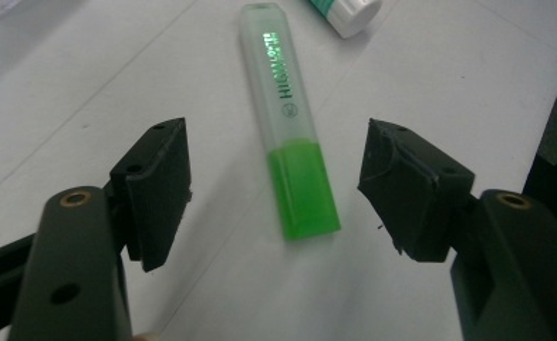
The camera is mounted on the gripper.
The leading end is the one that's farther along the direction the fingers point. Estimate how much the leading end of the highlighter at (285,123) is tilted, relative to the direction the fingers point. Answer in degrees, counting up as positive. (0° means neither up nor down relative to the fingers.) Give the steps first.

Ends: upper (257,1); lower (311,235)
Axis, lower to upper (right, down, forward): (-0.20, -0.94, 0.26)
Fingers: (-0.07, -0.30, 0.95)
Result: 56

